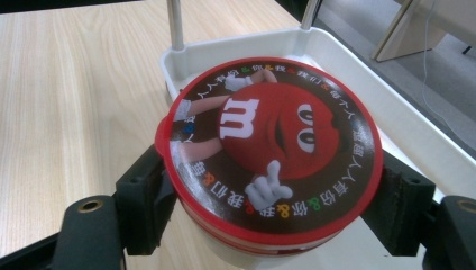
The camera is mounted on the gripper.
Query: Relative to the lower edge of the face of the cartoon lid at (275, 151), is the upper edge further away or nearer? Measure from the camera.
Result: Further away
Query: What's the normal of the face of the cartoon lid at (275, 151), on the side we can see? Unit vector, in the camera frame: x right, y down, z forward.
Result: x=0.04, y=-0.52, z=-0.85
